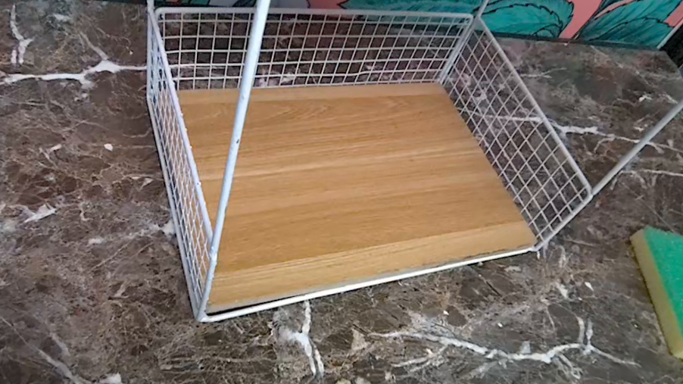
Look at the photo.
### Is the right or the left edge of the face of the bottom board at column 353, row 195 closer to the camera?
left

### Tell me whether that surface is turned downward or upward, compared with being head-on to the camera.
up

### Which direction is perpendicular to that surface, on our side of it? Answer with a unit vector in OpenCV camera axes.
x=0.30, y=-0.63, z=-0.72

